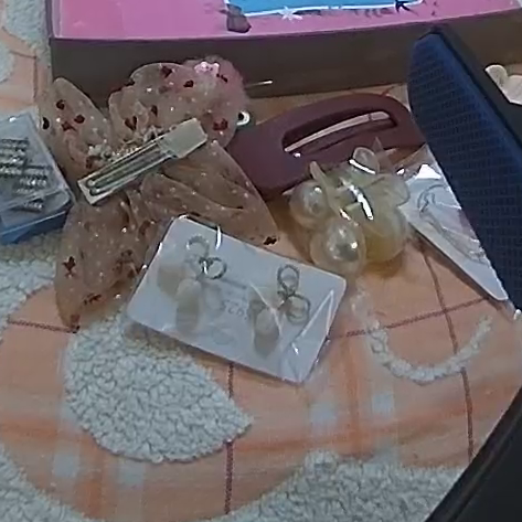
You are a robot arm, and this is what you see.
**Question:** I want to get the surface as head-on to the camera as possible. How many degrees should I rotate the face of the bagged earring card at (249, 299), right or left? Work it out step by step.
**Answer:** Normal (right, down, forward): (0.15, -0.11, -0.98)
Result: Turn it left by 8 degrees

